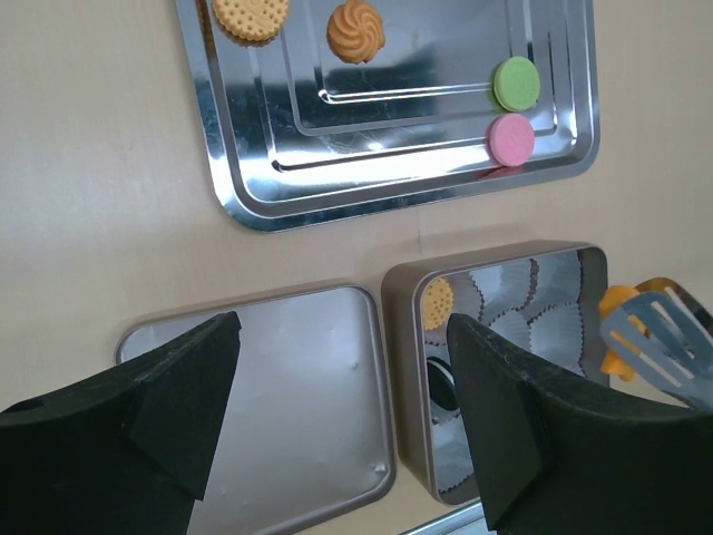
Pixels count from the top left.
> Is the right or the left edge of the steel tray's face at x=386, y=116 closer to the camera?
Left
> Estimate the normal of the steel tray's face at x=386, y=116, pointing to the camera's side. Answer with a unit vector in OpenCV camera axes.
x=0.36, y=0.09, z=-0.93
